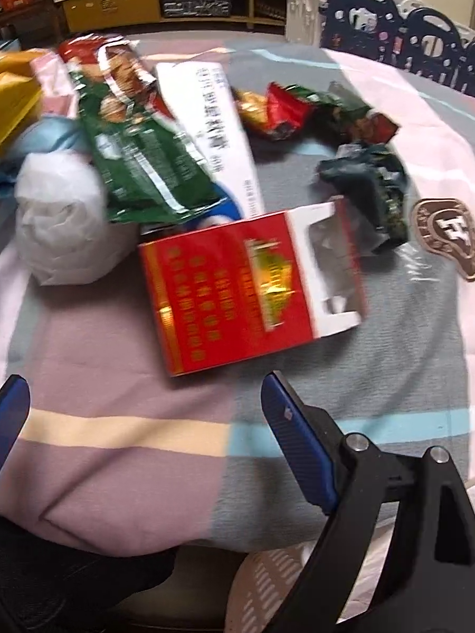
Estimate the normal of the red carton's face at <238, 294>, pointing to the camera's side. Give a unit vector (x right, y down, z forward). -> [0.12, 0.06, -0.99]
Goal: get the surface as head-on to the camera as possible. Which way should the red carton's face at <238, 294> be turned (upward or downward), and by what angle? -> 0°
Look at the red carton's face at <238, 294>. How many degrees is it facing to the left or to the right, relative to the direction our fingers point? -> left by 9°
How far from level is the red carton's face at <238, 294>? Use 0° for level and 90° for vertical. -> 28°
